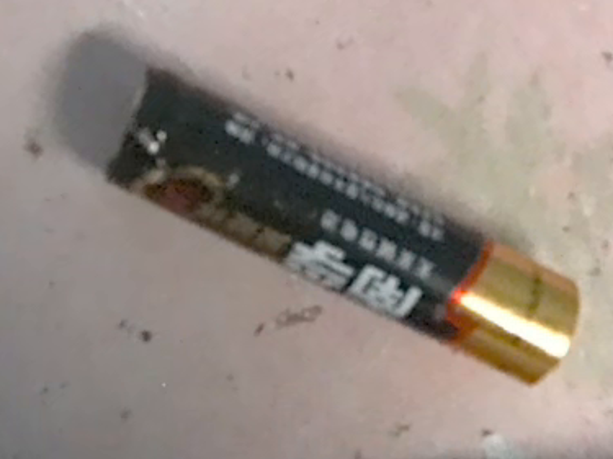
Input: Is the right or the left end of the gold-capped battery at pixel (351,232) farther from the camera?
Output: Right
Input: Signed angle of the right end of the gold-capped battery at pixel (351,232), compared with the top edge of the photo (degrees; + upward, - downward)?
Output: -27
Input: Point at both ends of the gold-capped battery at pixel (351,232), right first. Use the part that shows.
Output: (571,343) and (125,120)
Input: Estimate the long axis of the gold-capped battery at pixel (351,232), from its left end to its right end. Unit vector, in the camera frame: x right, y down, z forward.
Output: [0.89, 0.41, 0.20]
